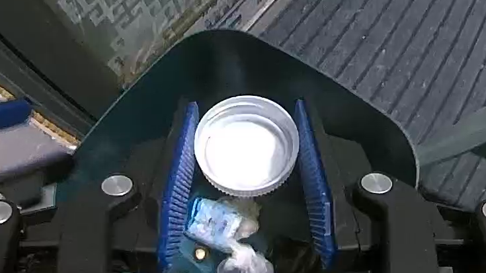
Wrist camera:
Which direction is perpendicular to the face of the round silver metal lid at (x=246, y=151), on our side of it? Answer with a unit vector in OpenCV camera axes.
[-0.11, -0.27, -0.96]
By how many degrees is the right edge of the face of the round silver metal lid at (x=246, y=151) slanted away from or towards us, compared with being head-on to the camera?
6 degrees towards us
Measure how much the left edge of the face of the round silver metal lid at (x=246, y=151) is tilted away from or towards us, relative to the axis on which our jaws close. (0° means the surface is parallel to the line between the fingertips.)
6 degrees away from us
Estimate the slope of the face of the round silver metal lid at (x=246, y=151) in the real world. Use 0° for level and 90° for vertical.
1 degree
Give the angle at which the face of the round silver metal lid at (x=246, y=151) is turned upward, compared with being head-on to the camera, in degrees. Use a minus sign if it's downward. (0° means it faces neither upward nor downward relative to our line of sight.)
14
